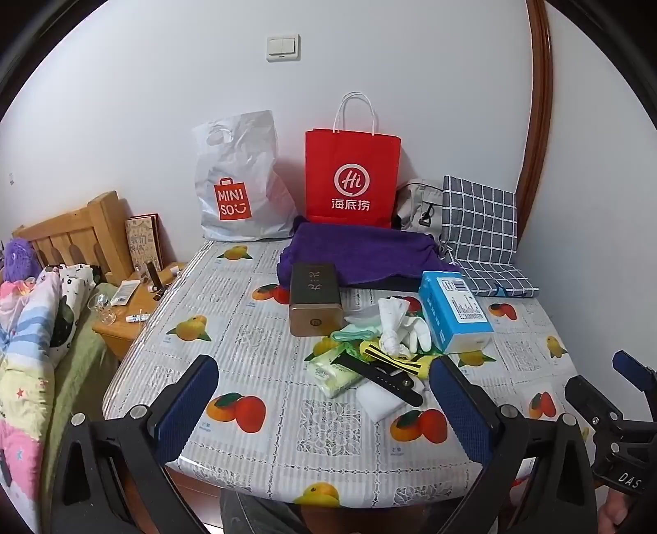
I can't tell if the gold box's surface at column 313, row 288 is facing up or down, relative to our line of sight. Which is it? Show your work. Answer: Normal (right, down, forward): x=0.04, y=-0.81, z=-0.59
Result: up
